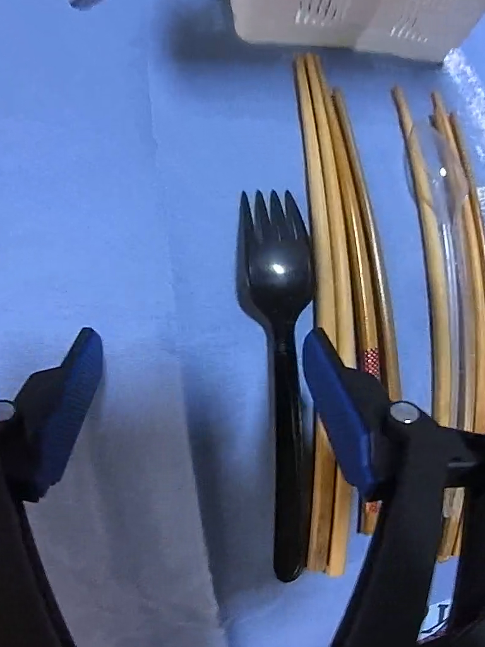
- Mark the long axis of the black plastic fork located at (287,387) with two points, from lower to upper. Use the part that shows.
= (288,581) and (271,189)
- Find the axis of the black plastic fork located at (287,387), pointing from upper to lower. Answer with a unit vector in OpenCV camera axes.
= [0.06, 1.00, -0.08]
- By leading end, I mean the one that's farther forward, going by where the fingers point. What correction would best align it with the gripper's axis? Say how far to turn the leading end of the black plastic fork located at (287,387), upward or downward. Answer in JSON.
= {"turn": "down", "degrees": 58}
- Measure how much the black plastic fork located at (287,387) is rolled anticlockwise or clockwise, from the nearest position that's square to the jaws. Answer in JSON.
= {"direction": "anticlockwise", "degrees": 3}
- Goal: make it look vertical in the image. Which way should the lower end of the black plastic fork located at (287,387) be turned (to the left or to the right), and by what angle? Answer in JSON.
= {"turn": "left", "degrees": 3}
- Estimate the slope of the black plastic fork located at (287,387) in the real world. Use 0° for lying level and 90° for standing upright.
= 1 deg
